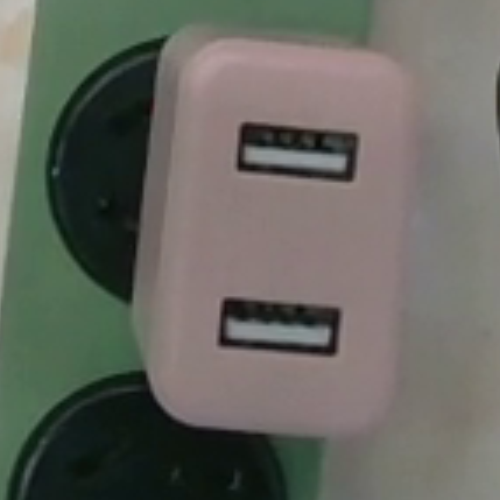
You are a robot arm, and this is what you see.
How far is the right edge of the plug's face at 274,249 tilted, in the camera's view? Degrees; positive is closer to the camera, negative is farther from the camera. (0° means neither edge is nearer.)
-6
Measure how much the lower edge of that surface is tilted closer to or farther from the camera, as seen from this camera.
10 degrees farther
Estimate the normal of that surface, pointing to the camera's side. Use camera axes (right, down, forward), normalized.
[0.10, 0.17, -0.98]
